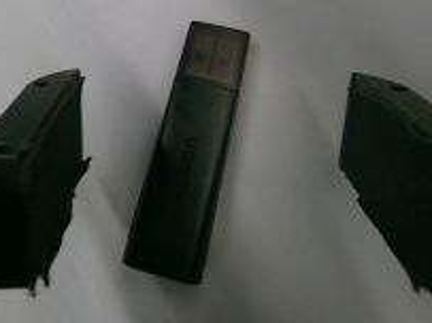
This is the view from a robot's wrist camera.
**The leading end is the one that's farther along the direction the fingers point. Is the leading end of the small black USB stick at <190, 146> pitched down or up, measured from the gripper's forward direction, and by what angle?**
55° up

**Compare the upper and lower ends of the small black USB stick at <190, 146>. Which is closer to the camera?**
The lower end

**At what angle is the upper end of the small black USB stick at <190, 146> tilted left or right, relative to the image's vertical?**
14° right

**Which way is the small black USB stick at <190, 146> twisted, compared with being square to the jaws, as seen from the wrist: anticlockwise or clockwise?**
Clockwise

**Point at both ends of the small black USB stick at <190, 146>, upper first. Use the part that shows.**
<219, 26> and <159, 274>

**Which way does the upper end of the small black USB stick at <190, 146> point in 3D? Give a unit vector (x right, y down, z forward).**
[0.23, -0.97, 0.12]

